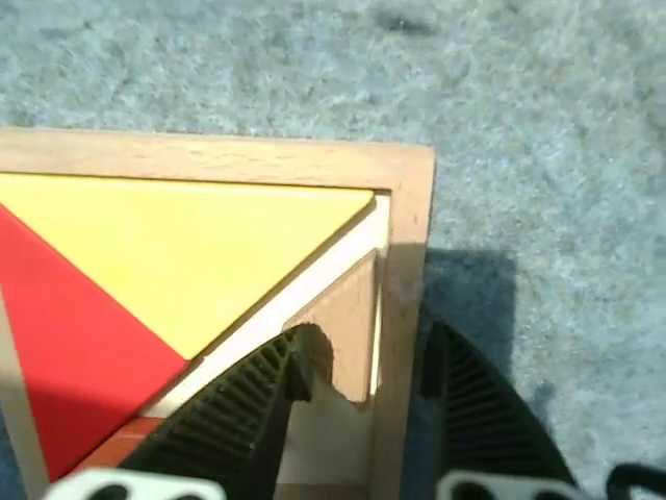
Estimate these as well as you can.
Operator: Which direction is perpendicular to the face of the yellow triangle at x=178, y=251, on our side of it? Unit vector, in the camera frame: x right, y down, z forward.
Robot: (-0.05, 0.34, -0.94)
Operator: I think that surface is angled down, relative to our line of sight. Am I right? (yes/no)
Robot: yes
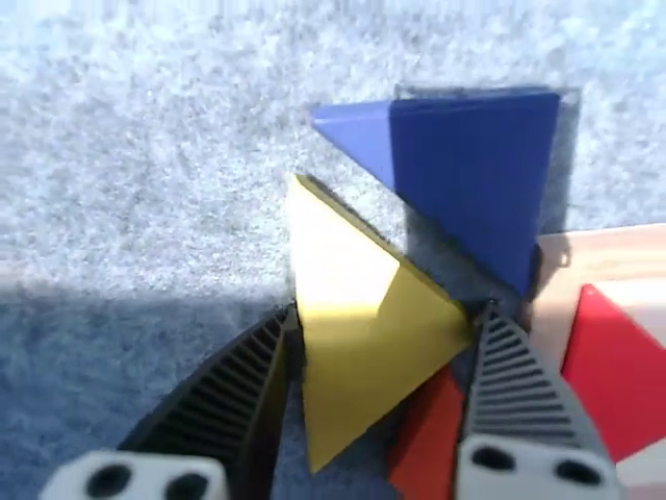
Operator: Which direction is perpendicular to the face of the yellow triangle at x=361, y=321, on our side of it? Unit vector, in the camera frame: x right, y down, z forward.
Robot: (0.00, 0.50, -0.87)
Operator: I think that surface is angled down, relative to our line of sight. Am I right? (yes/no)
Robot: yes
